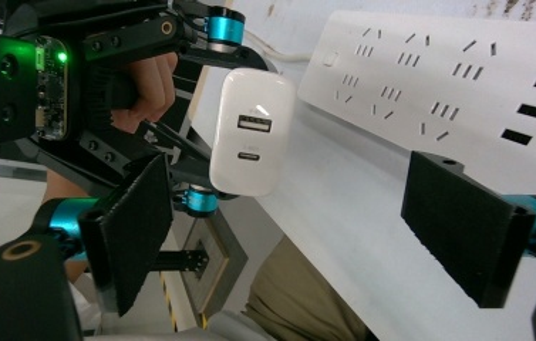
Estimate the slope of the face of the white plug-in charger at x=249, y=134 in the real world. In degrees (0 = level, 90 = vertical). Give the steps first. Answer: Normal (right, down, forward): (-0.05, 0.22, -0.97)
Up: (-0.78, -0.17, -0.60)
Result: 54°
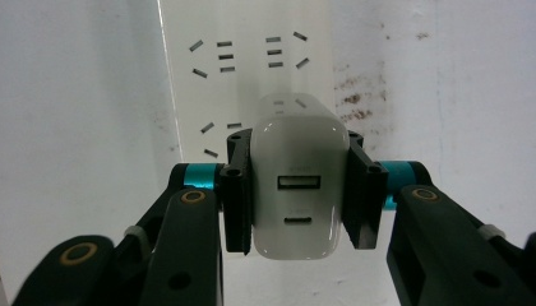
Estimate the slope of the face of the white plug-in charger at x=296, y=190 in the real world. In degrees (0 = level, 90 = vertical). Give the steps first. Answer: Normal (right, down, forward): (0.02, 0.30, -0.95)
Up: (0.09, 0.15, -0.98)
Result: 10°
